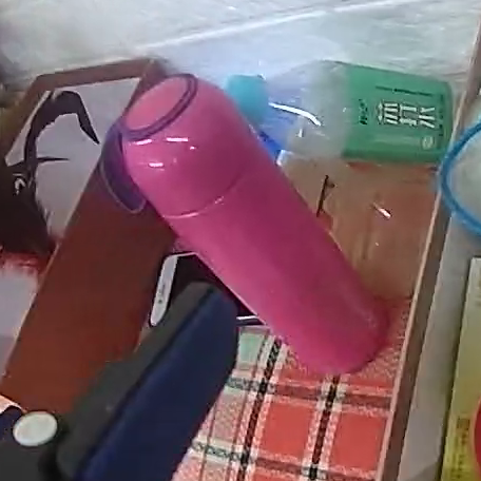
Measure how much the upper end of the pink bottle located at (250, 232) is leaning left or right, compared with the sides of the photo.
left by 38°
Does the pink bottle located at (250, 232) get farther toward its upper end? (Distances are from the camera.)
no
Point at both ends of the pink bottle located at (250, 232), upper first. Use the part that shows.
(149, 88) and (363, 367)
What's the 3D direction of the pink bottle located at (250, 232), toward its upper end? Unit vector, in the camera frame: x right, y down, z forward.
x=-0.52, y=-0.64, z=-0.56
